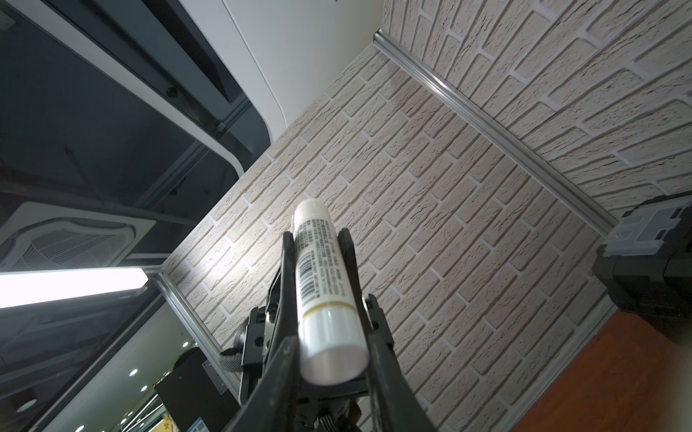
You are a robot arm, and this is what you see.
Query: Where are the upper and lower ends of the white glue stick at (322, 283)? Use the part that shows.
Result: (309, 199) and (336, 383)
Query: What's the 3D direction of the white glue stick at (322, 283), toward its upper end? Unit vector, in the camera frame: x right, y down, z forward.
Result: x=-0.20, y=-0.56, z=0.80
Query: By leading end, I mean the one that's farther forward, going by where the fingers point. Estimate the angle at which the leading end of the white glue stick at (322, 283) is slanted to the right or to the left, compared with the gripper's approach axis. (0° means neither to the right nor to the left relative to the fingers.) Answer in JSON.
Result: {"direction": "left", "degrees": 10}
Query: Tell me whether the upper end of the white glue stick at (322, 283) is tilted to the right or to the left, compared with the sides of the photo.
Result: left
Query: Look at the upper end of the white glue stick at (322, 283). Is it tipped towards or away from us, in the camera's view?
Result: away
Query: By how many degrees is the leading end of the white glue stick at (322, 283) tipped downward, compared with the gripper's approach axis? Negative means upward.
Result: -7
